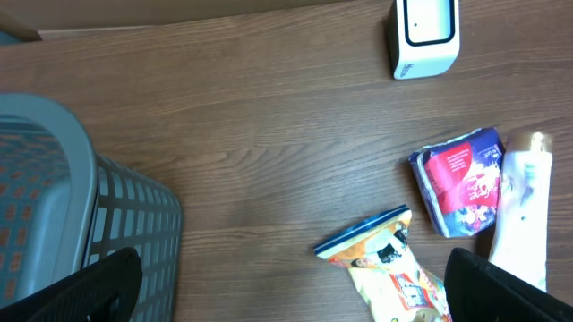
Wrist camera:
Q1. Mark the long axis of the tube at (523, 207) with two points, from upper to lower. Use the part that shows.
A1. (530, 132) and (516, 283)

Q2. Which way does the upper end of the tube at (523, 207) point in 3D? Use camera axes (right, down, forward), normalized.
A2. x=0.17, y=-0.98, z=0.10

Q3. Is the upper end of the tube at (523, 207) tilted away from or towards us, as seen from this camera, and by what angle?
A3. Away by 4 degrees

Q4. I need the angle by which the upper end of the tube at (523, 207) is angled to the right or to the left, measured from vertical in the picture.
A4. Right by 5 degrees

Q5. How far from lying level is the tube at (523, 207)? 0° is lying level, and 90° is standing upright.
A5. 4 degrees

